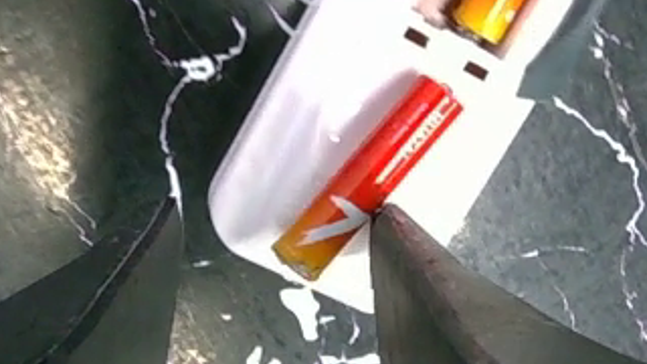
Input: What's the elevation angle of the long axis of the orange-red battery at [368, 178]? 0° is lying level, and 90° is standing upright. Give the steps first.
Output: Ends: lower [289, 266]; upper [448, 88]
Axis, upper to lower (right, down, forward): (-0.64, 0.73, 0.25)
Up: (0.18, 0.31, -0.93)
Result: 7 degrees.
